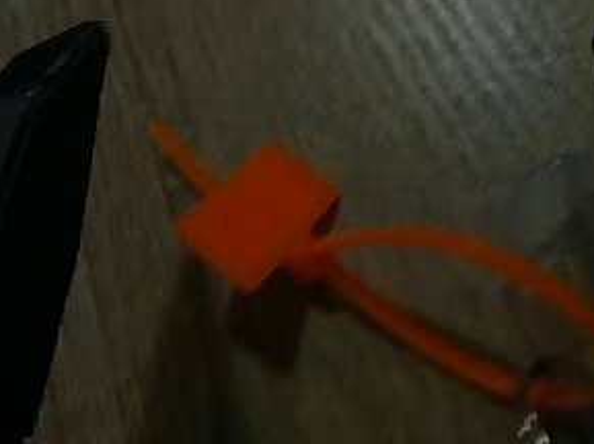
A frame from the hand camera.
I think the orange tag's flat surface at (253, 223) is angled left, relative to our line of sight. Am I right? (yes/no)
yes
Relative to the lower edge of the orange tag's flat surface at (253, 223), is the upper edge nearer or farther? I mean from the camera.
farther
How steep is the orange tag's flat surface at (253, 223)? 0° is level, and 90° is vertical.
9 deg
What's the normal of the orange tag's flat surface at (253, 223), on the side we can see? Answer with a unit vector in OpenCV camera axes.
(-0.28, -0.42, -0.86)
